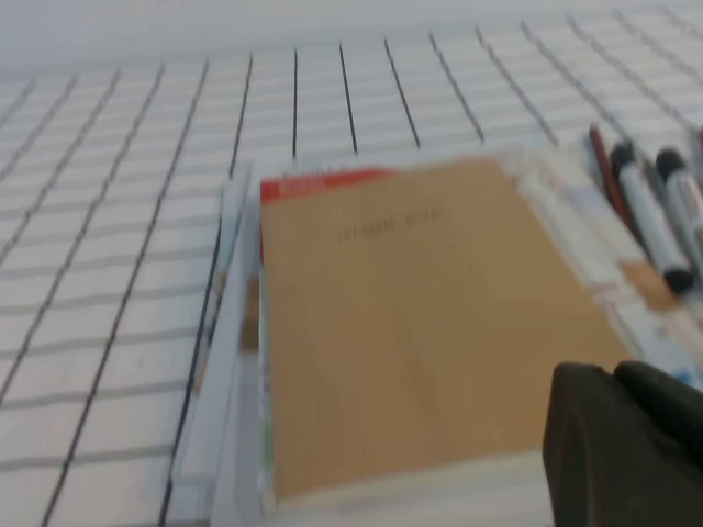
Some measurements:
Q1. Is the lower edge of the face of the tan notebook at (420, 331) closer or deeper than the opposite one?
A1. Closer.

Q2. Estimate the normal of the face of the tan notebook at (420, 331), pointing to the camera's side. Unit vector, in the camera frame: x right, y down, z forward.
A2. [-0.14, -0.79, -0.60]

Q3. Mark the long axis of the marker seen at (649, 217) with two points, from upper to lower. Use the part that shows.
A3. (615, 146) and (684, 291)

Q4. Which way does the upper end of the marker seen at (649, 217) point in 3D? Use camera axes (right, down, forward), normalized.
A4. [0.11, -0.58, 0.81]

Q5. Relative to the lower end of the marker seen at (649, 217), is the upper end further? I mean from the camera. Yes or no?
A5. Yes.

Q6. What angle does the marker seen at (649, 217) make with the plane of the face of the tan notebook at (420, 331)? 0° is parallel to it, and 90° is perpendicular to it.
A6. 2°.

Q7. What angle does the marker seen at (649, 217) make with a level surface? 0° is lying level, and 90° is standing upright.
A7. 1°.

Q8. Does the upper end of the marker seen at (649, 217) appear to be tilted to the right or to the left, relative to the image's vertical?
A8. Left.

